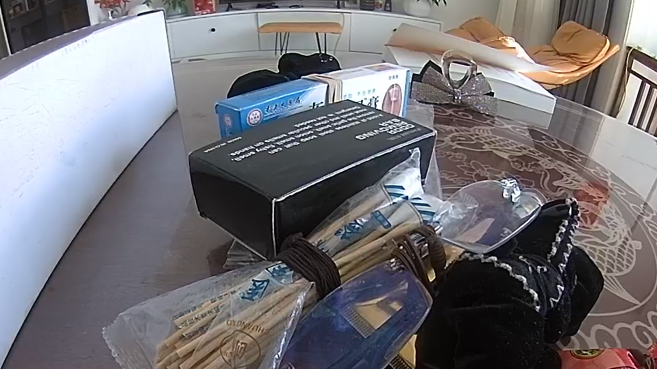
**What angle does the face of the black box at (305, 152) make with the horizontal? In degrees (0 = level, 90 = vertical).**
1 deg

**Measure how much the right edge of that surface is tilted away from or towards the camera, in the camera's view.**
1 deg away

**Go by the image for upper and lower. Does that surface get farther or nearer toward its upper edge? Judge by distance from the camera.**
farther

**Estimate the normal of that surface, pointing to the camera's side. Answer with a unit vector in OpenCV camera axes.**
(0.05, -0.86, -0.51)

